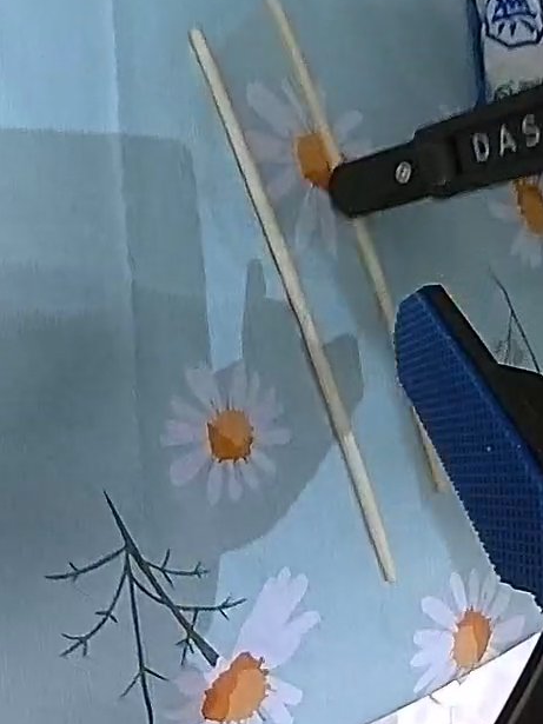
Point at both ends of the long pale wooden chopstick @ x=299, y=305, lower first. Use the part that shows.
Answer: x=393, y=581 and x=193, y=28
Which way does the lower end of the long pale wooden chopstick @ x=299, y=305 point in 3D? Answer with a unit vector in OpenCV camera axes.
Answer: x=0.34, y=0.94, z=0.05
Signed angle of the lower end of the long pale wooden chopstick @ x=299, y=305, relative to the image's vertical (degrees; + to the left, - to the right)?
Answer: -20
